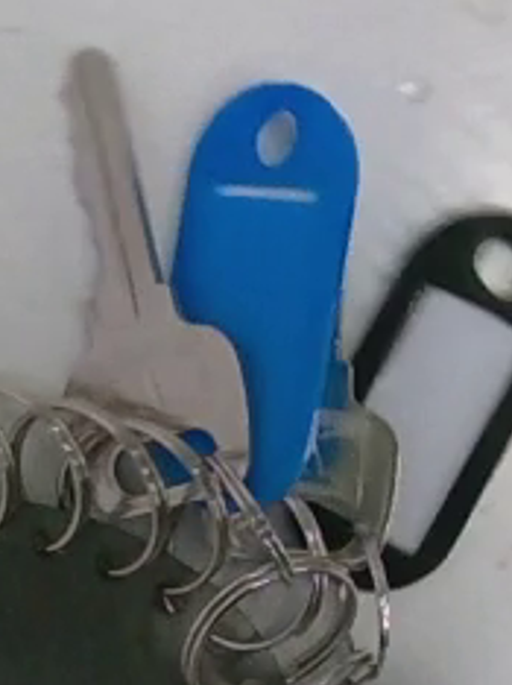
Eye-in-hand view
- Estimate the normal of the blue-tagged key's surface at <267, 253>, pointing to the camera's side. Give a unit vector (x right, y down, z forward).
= [-0.10, -0.21, -0.97]
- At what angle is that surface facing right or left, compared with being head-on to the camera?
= left by 5°
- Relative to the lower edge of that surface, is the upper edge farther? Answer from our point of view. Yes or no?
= yes
